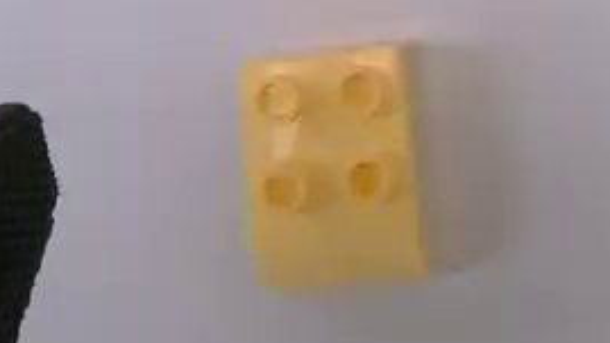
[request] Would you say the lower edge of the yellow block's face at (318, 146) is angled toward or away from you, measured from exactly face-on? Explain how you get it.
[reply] Normal (right, down, forward): x=-0.13, y=0.22, z=-0.97
Result: away
